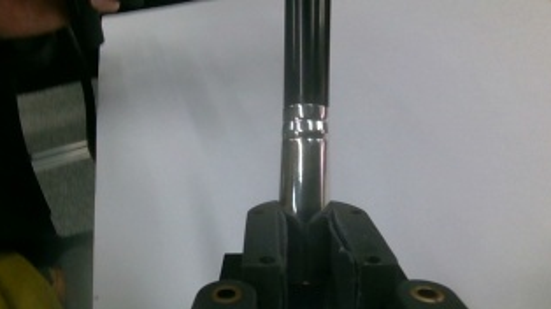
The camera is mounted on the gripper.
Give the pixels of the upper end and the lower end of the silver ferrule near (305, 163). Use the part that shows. (306, 104) and (304, 220)
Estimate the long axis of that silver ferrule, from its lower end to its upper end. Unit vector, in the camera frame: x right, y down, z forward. [0.00, -1.00, 0.03]
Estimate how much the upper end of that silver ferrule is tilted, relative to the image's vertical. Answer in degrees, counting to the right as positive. 1
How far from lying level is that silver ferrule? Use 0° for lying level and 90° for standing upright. 46°
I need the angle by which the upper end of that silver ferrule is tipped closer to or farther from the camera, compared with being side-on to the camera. 0°
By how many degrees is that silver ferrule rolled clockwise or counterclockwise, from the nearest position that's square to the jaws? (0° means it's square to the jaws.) 0°
